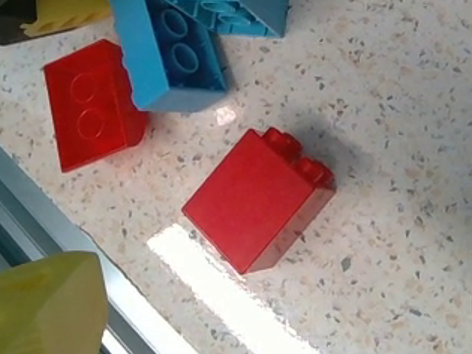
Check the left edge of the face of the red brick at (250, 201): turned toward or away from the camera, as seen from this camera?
Away.
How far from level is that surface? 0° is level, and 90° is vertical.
2°.
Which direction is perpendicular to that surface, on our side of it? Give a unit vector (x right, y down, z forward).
x=-0.36, y=-0.05, z=-0.93
